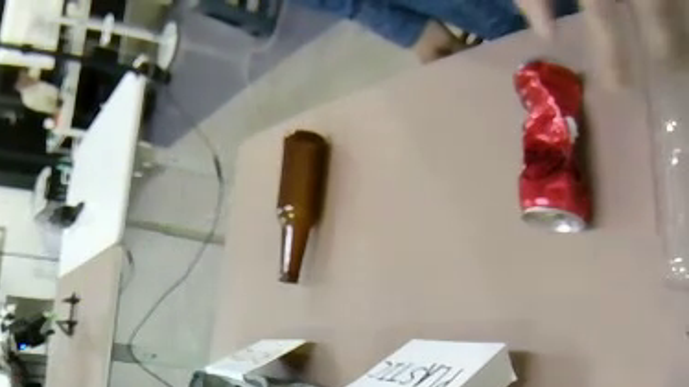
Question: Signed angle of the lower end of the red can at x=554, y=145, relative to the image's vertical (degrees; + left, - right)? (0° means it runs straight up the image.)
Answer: -2

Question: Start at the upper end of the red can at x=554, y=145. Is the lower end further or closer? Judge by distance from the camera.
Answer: Closer

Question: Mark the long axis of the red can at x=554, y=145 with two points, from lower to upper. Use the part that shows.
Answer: x=555, y=230 and x=548, y=60

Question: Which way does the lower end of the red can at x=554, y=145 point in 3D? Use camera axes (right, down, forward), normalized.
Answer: x=-0.11, y=0.93, z=-0.36

